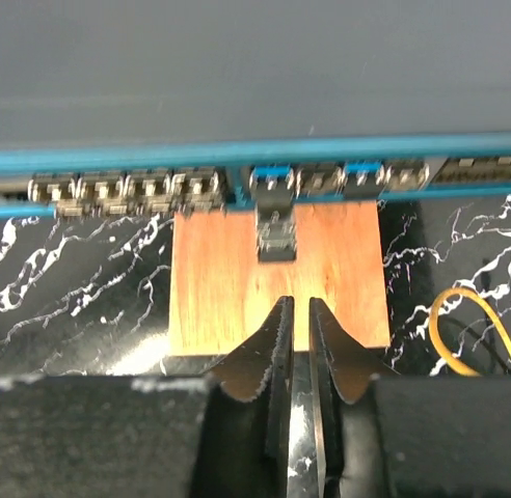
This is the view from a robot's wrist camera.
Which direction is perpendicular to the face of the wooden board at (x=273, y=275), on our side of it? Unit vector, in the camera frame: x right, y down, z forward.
x=-0.15, y=-0.28, z=-0.95
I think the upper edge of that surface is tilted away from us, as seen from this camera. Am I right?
yep
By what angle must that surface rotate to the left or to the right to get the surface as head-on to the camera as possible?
turn it 6 deg to the right
